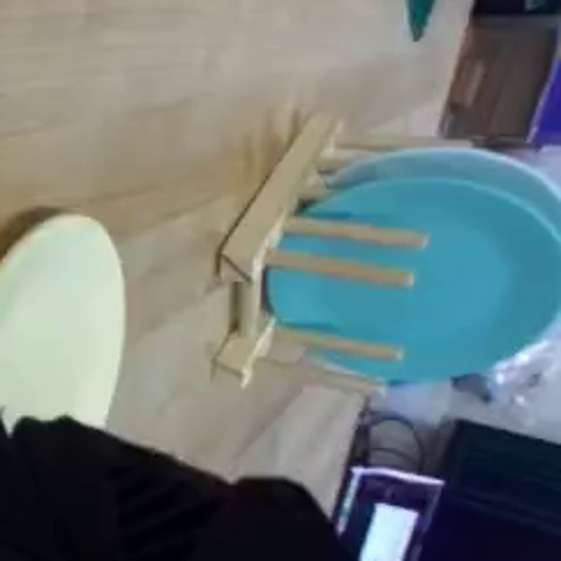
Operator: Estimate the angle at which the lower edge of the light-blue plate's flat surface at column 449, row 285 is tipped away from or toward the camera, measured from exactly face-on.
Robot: 33 degrees away from the camera
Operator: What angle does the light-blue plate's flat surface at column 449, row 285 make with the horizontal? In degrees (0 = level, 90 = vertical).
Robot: 79 degrees
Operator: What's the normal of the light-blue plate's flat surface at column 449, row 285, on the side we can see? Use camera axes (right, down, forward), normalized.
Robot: x=-0.11, y=0.54, z=-0.84
